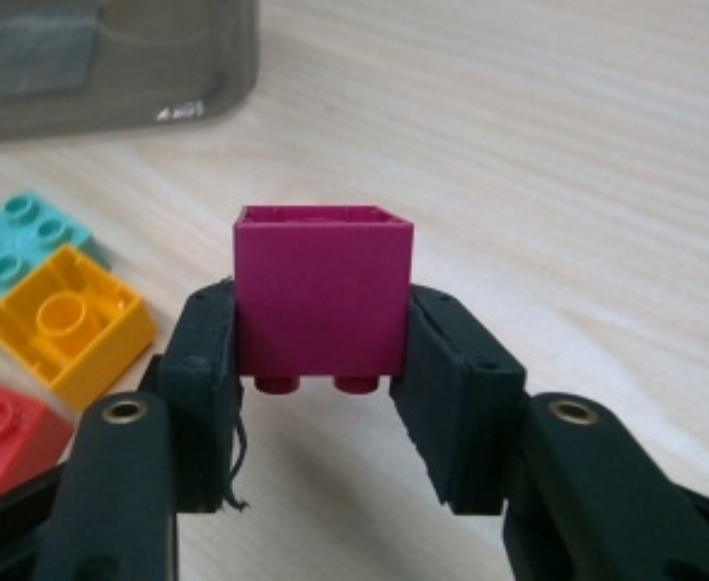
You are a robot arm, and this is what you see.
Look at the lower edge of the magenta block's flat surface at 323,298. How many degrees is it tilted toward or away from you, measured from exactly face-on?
14 deg away
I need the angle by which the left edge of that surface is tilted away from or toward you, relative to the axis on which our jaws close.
1 deg away
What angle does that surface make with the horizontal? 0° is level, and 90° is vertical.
45 deg
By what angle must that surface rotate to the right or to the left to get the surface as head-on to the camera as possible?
Turn it 5 deg left
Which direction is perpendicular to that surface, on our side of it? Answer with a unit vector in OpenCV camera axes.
[0.13, 0.22, -0.97]
